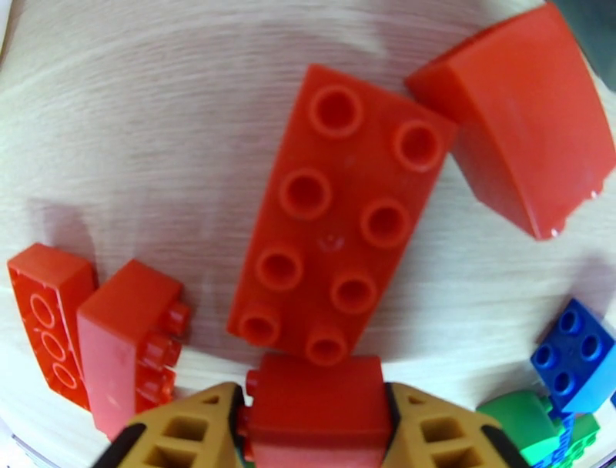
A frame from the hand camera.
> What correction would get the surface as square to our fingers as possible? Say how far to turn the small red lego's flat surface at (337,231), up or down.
Turn it 6 deg down
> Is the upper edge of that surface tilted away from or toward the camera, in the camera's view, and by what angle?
20 deg toward
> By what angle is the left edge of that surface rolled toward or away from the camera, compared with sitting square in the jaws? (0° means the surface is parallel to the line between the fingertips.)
3 deg away
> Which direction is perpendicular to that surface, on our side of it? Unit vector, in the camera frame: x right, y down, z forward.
x=-0.04, y=0.35, z=-0.94
